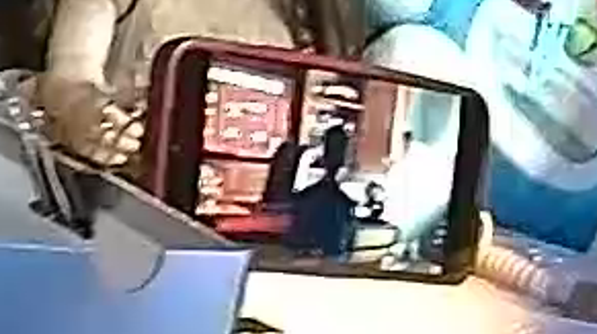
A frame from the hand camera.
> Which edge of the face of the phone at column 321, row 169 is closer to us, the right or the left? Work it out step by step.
Normal (right, down, forward): (0.63, 0.08, -0.77)
Result: Left.
